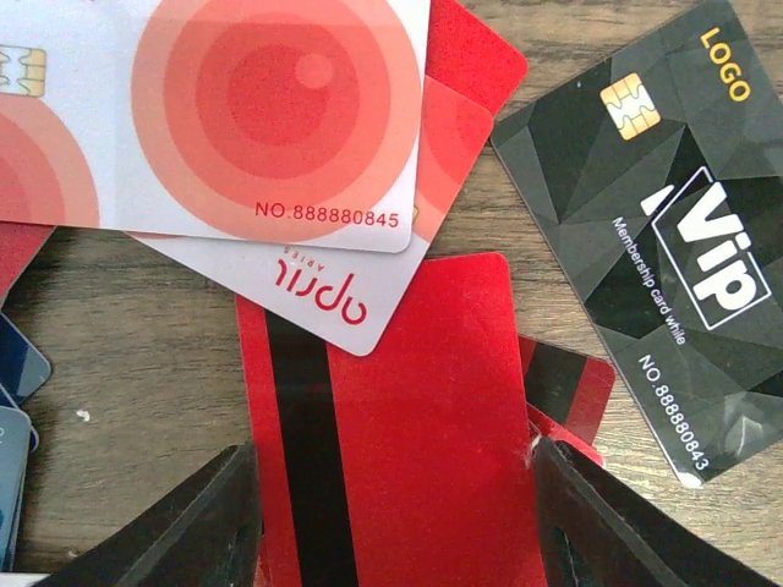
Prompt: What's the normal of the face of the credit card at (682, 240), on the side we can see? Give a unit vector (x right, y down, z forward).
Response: (0.01, 0.06, -1.00)

